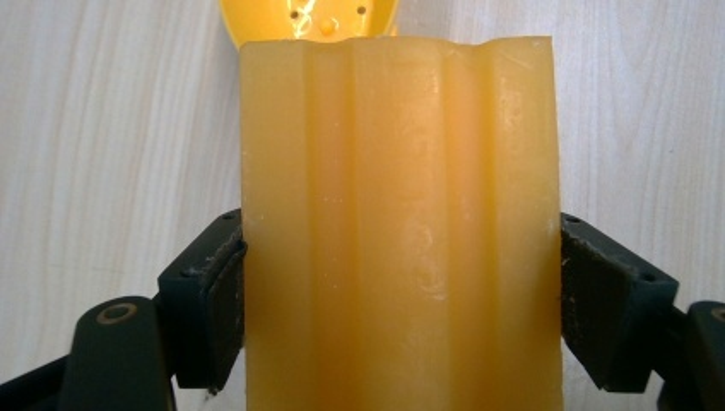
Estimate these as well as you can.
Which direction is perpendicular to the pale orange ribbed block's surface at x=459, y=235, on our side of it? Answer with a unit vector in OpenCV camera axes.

(0.11, 0.01, -0.99)

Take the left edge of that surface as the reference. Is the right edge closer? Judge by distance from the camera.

No.

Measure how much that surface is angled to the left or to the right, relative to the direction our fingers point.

6° to the right.

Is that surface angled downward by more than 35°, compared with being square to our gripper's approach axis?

No.

